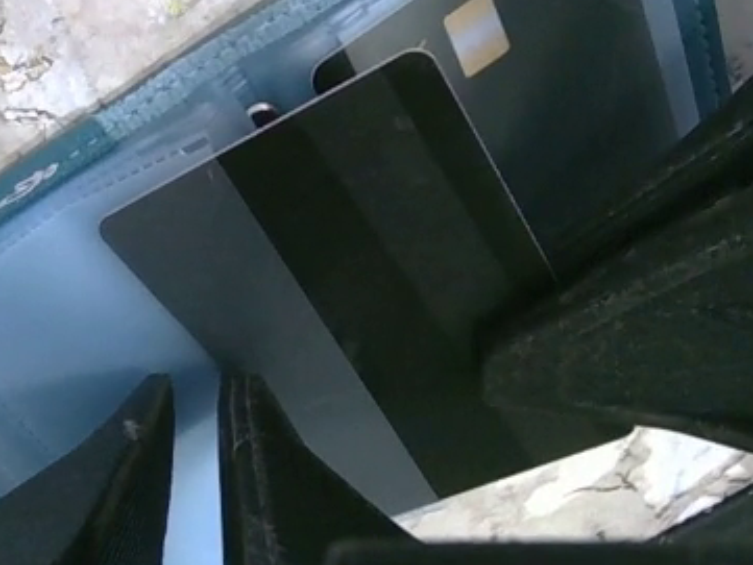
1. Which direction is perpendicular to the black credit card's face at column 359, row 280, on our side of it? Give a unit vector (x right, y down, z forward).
(0.13, 0.52, -0.85)
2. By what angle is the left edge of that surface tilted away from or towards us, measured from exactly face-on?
8° towards
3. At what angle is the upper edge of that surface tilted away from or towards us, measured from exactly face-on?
31° towards
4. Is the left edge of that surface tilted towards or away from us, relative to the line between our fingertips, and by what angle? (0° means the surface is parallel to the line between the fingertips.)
0°
